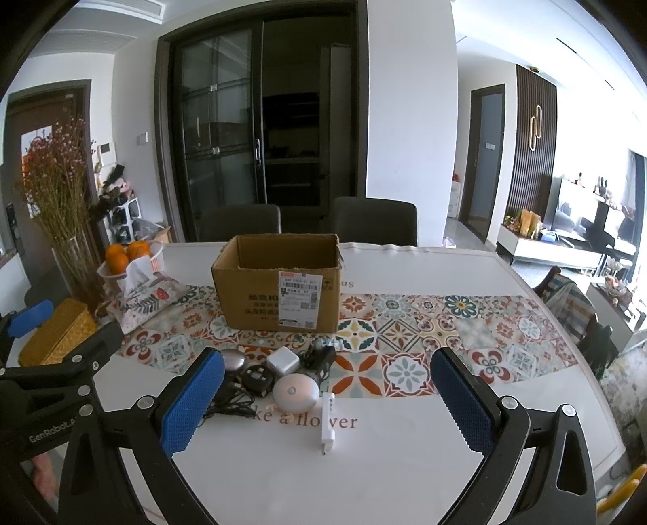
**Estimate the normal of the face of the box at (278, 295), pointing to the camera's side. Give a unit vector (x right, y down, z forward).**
x=-0.01, y=0.50, z=-0.86

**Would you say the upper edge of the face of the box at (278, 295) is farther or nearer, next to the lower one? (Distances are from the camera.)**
nearer

